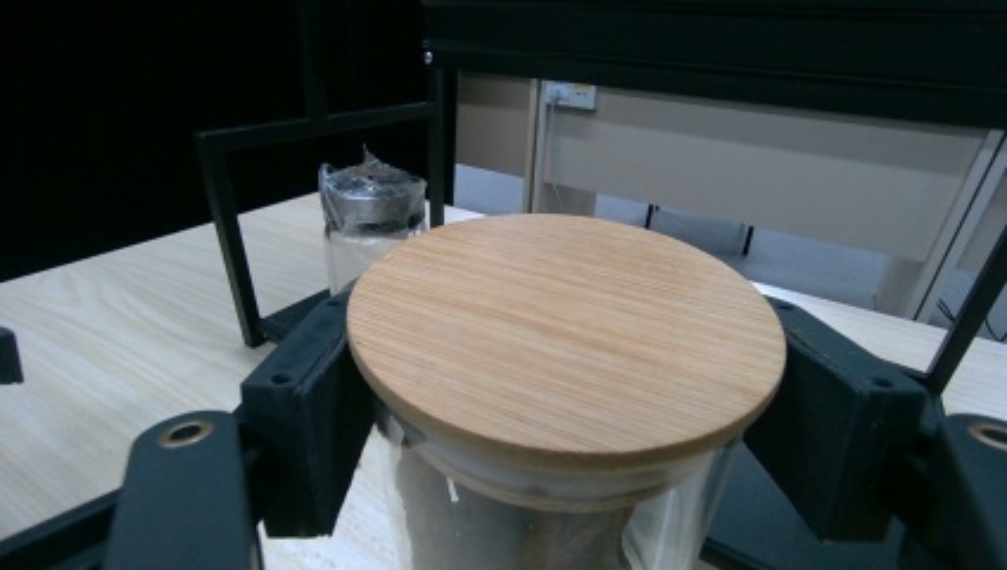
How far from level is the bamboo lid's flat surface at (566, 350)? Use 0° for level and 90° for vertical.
6°

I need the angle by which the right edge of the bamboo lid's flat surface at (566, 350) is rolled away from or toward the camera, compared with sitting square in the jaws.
away by 1°

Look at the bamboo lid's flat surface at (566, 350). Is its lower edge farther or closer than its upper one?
closer

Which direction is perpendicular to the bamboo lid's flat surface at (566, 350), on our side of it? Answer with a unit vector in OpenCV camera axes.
(0.02, -0.84, -0.54)

